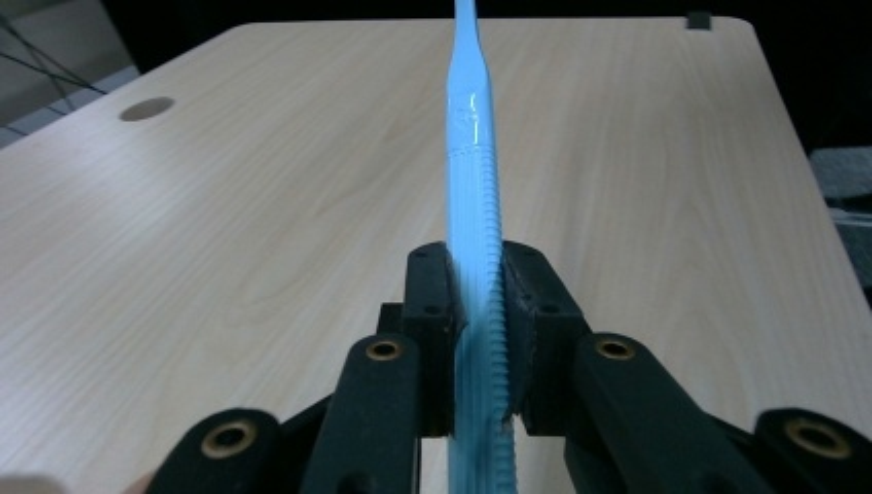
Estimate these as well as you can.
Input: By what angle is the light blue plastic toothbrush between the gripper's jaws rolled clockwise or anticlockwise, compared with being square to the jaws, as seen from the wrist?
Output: 0 deg.
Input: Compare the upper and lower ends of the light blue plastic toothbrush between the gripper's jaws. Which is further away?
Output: Upper.
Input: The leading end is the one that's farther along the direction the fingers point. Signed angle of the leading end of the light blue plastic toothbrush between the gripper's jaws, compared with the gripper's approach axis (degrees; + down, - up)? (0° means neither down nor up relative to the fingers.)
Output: -46
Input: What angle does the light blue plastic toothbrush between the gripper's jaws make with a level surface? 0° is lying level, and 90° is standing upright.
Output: 21 deg.
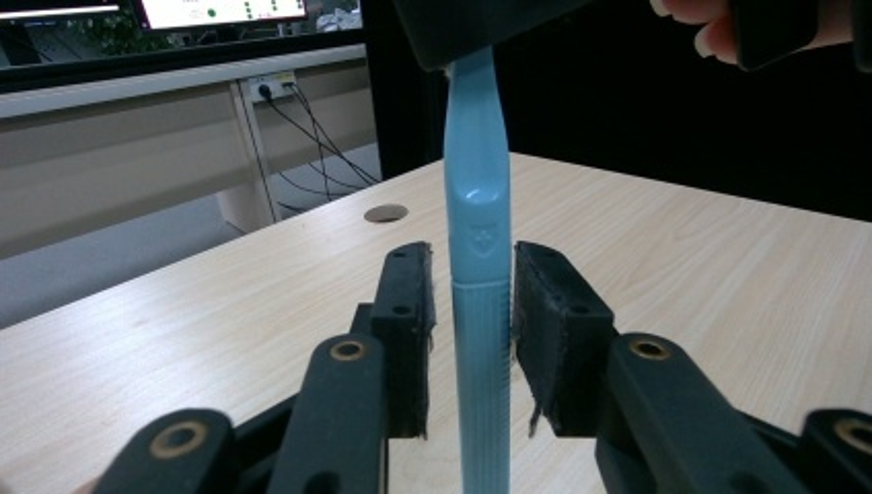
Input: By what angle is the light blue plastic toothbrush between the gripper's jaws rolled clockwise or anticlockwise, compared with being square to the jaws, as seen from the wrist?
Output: 4 deg anticlockwise.
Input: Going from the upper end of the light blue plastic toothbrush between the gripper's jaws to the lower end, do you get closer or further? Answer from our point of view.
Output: Further.
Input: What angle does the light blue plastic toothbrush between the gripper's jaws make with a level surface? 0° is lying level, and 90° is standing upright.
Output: 81 deg.
